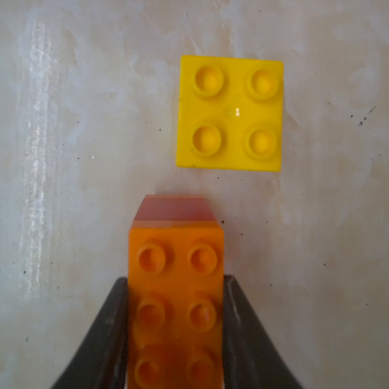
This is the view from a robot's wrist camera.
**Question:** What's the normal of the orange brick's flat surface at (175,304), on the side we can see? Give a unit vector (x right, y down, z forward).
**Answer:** [0.12, 0.07, -0.99]

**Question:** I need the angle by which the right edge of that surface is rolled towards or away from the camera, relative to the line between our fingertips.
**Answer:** 2° away from the camera

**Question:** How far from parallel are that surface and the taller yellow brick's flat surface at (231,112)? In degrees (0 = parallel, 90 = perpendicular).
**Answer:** 6°

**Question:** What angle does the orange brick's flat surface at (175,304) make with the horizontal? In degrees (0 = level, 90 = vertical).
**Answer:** 5°

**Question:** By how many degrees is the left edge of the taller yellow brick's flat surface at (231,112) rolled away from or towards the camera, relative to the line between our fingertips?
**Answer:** 1° towards the camera

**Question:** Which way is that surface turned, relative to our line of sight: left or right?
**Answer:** Right

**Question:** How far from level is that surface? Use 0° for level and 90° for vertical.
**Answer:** 2°

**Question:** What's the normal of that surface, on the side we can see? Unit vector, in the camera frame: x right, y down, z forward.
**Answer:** [0.10, 0.17, -0.98]

